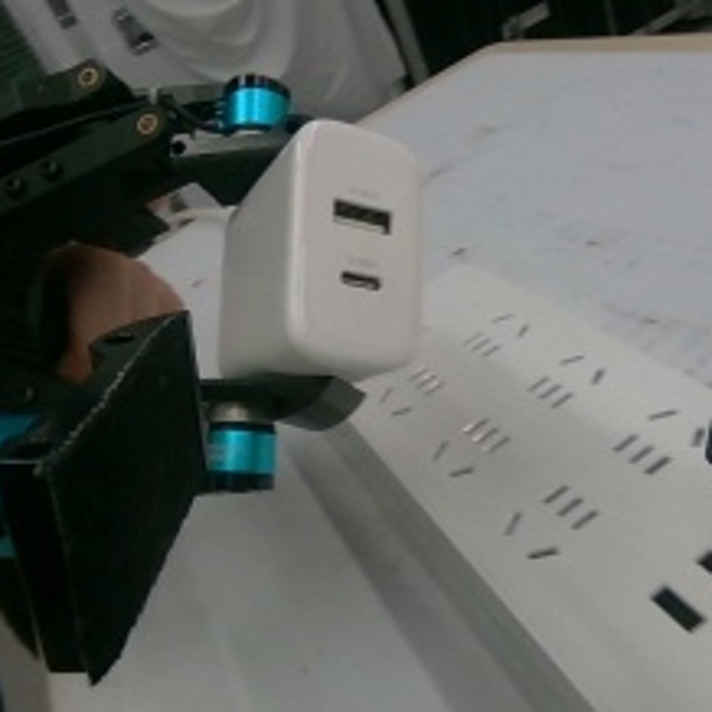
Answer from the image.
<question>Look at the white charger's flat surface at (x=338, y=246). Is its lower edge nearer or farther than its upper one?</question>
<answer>nearer</answer>
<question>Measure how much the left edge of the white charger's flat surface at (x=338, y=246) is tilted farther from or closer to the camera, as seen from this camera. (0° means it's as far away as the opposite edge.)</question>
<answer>closer to the camera by 24°</answer>
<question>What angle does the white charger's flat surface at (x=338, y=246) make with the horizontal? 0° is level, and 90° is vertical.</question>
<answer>64°</answer>
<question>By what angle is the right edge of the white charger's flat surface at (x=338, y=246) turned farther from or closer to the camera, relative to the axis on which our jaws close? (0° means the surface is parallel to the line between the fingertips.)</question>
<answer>farther from the camera by 27°</answer>
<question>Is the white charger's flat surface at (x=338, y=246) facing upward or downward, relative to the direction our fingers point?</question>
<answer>upward</answer>
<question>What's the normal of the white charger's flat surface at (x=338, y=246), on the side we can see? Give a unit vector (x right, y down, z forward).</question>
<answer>[0.40, -0.19, -0.90]</answer>
